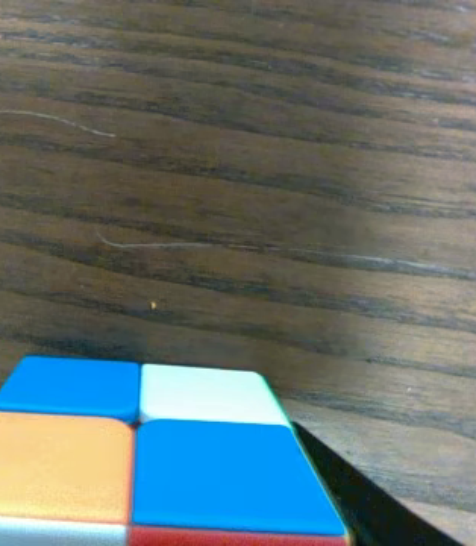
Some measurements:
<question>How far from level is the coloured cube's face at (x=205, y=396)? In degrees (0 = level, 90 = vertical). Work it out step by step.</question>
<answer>Normal (right, down, forward): (0.09, -0.98, -0.19)
Up: (0.18, 0.15, -0.97)
Result: 87 degrees</answer>
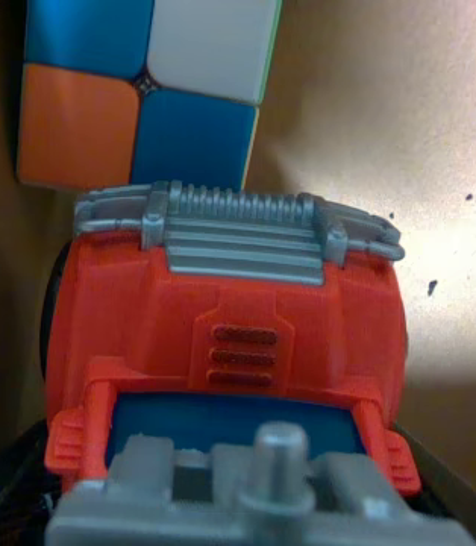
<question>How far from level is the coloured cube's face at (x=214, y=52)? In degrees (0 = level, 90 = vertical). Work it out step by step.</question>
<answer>Normal (right, down, forward): (0.06, 0.31, -0.95)
Up: (0.07, 0.27, -0.96)
Result: 3 degrees</answer>
